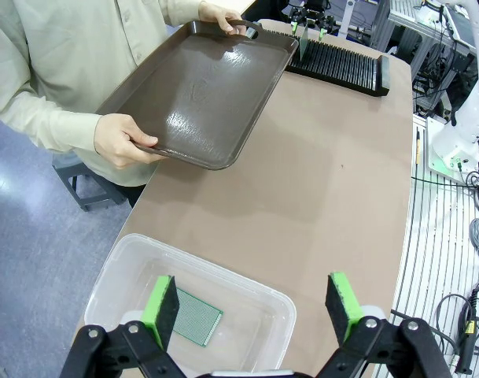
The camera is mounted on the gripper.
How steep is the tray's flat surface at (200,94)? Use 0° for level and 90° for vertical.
2°.
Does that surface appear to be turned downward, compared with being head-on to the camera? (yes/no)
No.
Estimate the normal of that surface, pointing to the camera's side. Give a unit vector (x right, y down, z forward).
(-0.04, -0.49, -0.87)
